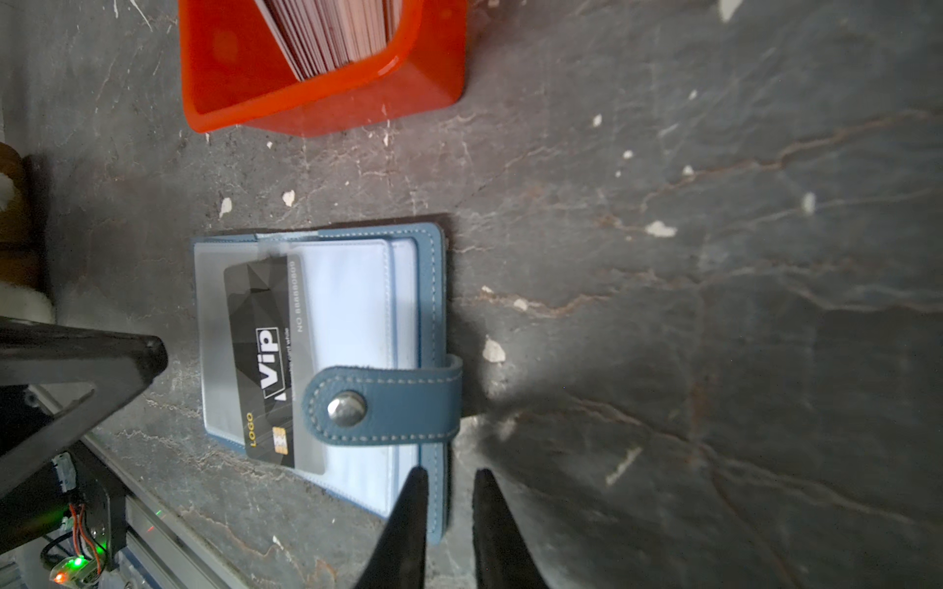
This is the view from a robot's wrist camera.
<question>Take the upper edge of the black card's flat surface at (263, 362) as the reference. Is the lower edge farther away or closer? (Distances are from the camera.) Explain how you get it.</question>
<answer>Normal (right, down, forward): x=-0.40, y=0.08, z=-0.91
Result: Farther away</answer>
